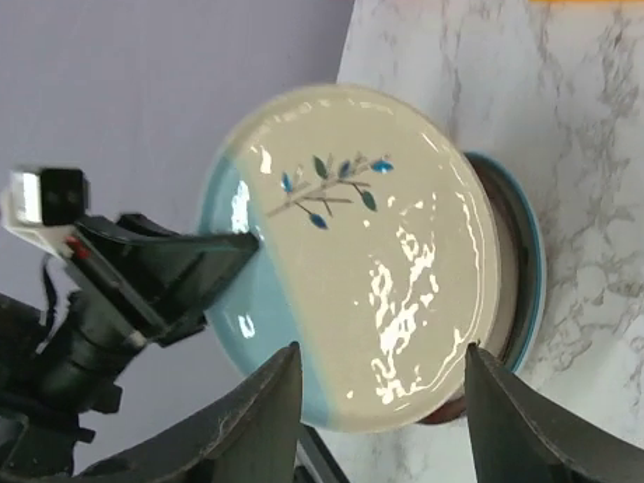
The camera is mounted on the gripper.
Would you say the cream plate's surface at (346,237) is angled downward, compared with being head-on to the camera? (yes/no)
yes
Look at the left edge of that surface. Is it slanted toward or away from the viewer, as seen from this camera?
away from the viewer
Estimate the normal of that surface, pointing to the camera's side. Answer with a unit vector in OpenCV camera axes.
x=-0.52, y=0.14, z=-0.84
